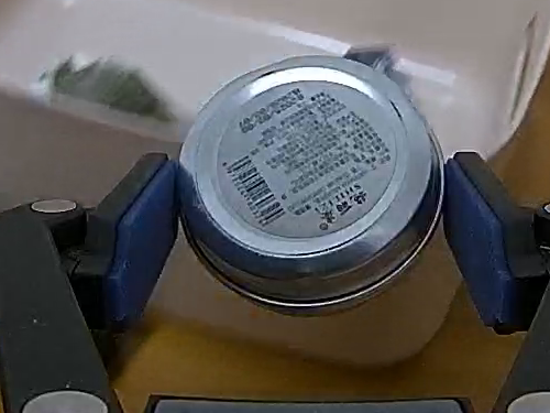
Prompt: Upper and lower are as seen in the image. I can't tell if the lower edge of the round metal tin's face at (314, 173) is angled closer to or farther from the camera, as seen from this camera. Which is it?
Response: closer

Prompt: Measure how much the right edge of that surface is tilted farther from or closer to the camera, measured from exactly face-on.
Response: closer by 7°

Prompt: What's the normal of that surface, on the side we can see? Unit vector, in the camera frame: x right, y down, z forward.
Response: x=-0.15, y=-0.44, z=-0.89

